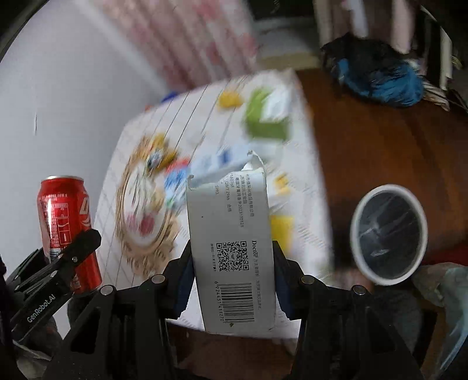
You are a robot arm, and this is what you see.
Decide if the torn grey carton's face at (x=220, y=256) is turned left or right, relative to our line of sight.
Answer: left
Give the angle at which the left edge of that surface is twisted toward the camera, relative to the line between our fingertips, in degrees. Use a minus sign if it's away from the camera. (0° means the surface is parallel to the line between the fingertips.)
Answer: -6
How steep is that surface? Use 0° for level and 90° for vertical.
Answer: 21 degrees
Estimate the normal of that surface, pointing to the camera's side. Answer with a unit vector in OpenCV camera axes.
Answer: [-0.09, -0.13, -0.99]
